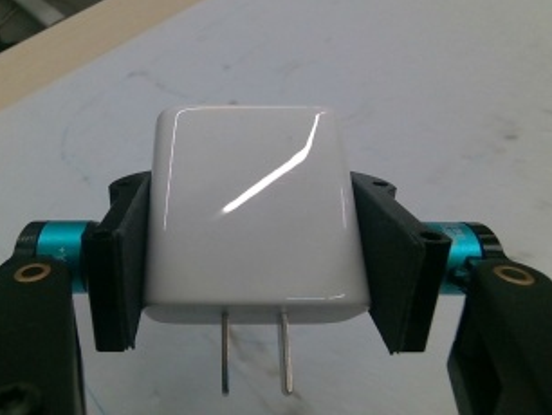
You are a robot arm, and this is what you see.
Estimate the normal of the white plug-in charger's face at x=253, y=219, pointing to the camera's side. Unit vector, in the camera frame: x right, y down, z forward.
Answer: x=0.13, y=-0.35, z=-0.93
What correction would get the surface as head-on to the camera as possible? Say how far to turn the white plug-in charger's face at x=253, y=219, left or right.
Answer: Turn it 5° left.
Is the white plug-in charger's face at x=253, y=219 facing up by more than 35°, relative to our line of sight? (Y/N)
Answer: N
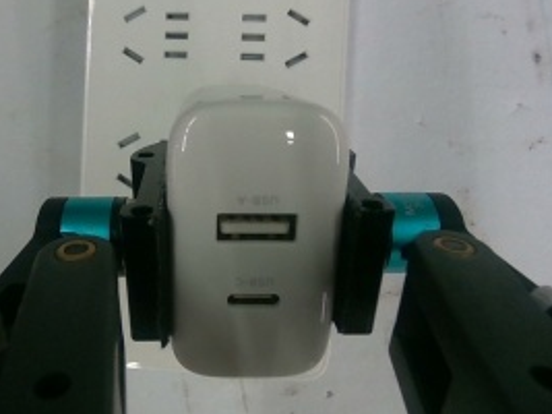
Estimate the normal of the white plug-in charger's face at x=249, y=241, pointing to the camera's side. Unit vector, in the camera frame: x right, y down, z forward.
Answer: x=0.14, y=0.24, z=-0.96
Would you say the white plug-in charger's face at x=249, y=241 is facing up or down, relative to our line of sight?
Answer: Down.
